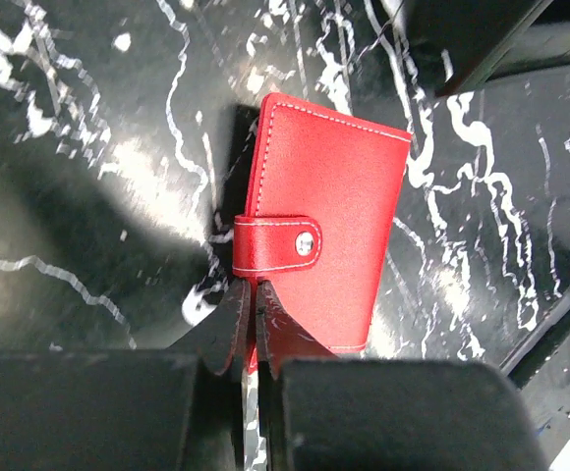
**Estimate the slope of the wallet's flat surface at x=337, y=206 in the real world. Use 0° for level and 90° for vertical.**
2 deg

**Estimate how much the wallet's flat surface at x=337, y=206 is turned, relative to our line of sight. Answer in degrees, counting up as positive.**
-12

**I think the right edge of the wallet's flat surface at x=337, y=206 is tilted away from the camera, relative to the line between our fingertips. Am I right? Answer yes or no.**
yes

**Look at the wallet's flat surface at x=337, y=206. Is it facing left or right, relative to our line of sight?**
right

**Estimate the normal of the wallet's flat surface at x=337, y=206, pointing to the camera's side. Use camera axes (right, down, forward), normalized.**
(0.51, 0.23, -0.83)

